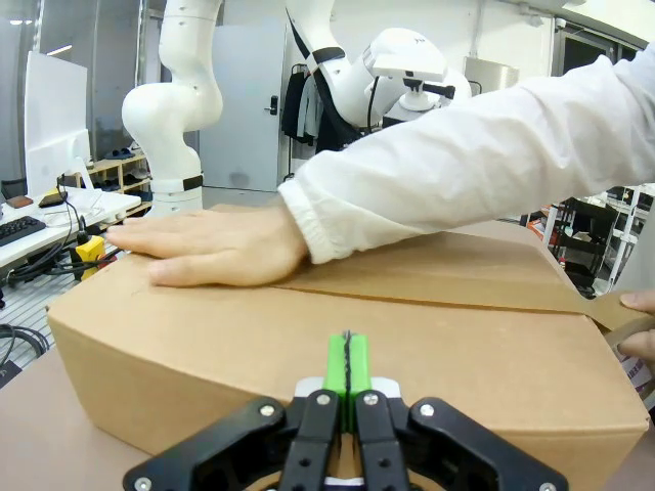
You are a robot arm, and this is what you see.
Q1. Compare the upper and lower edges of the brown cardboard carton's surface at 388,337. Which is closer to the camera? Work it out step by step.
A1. Normal (right, down, forward): x=0.06, y=-0.92, z=-0.38
Result: the lower edge

